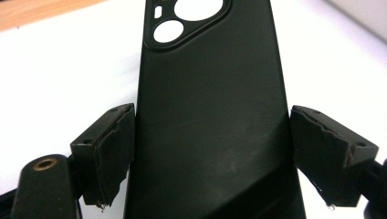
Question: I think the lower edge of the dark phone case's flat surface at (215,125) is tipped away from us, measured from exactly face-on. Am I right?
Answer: No

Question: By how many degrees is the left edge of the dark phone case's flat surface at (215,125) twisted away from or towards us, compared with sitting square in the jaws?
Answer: 0°

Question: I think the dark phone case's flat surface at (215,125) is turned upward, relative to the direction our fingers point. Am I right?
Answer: Yes

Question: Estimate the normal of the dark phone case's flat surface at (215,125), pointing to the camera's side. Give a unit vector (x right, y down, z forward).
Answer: x=0.00, y=-0.24, z=-0.97

